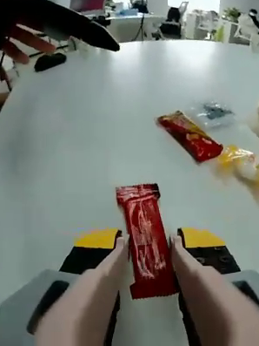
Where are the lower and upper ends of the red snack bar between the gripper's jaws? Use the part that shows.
[160, 297] and [134, 184]

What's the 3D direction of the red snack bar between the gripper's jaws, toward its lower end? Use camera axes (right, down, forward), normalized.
[0.12, 0.69, -0.71]

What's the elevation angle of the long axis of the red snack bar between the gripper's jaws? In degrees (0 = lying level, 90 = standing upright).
1 degree

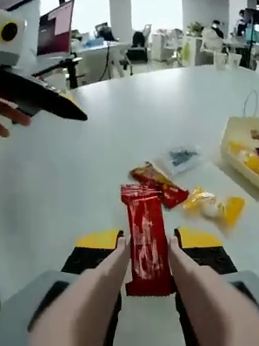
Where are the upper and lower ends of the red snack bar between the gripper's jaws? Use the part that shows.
[142, 183] and [154, 297]

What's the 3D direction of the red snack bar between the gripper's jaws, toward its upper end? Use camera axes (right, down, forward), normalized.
[-0.01, -0.66, 0.75]

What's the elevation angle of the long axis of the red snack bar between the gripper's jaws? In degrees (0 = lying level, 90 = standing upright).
5 degrees

